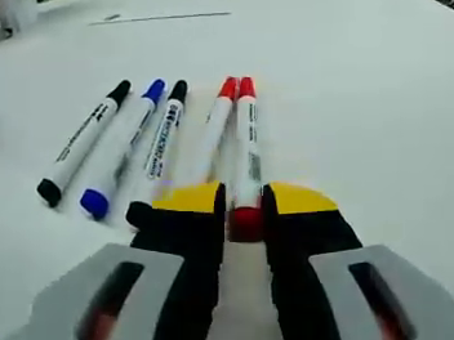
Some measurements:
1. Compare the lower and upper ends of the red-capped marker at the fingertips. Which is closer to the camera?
the lower end
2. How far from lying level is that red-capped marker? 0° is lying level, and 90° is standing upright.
3°
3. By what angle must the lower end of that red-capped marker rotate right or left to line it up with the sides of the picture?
0°
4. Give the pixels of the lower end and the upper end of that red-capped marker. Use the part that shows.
(x=246, y=241) and (x=246, y=77)
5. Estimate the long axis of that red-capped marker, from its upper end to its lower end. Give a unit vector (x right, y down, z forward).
(-0.06, 0.71, -0.71)
